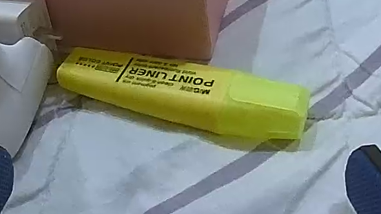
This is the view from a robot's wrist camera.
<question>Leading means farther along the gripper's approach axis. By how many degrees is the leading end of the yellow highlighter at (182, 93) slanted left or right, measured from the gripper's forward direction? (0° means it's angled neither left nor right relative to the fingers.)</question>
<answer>left by 65°</answer>
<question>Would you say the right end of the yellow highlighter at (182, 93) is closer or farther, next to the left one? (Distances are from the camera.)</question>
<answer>closer</answer>
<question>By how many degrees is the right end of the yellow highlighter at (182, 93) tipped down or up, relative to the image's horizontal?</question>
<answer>down by 13°</answer>
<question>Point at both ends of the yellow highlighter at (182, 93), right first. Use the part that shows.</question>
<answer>(305, 119) and (59, 64)</answer>
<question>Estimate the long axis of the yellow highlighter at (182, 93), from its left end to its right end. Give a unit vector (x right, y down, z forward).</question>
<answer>[0.92, 0.21, -0.34]</answer>
